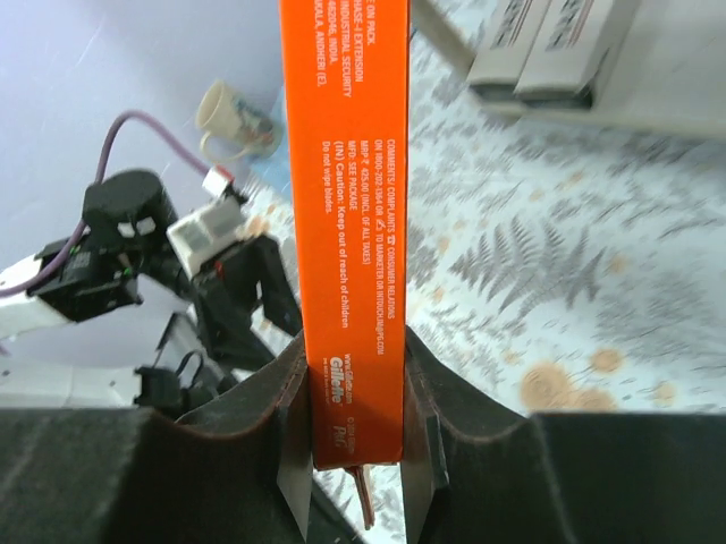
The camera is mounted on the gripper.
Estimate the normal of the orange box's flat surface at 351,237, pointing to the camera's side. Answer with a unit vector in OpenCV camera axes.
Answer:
(0.04, 0.33, -0.94)
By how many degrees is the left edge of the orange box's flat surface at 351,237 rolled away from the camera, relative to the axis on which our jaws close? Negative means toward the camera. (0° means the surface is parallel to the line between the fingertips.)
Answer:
-3
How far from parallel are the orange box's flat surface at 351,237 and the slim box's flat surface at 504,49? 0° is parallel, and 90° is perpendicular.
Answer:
58 degrees
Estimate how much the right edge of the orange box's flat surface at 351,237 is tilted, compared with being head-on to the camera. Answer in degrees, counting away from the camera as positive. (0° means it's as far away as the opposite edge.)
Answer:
1
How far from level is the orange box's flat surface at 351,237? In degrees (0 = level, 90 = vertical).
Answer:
60 degrees
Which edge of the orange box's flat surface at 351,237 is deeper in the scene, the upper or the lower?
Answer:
Lower
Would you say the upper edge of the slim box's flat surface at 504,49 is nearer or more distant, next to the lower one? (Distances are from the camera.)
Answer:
More distant
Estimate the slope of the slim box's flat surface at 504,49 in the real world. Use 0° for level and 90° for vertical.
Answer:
2 degrees
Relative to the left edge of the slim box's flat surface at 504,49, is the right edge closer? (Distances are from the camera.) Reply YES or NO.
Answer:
YES
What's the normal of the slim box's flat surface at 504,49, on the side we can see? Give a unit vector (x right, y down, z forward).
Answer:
(-0.68, -0.26, -0.68)
